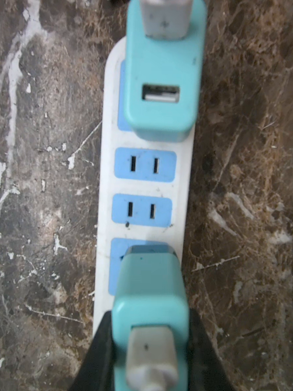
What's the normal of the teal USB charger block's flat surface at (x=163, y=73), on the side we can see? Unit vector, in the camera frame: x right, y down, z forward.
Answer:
[-0.09, 0.22, -0.97]
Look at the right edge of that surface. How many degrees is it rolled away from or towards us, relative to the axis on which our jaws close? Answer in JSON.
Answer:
{"direction": "towards", "degrees": 5}
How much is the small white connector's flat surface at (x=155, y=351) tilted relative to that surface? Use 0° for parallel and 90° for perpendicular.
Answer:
89 deg
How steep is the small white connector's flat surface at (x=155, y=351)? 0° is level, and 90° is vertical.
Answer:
86 deg
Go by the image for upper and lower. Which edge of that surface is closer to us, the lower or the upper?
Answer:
lower
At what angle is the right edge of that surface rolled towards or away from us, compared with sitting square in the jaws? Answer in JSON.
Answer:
{"direction": "towards", "degrees": 1}
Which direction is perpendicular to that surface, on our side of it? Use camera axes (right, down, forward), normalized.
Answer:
[-0.02, -0.98, -0.20]
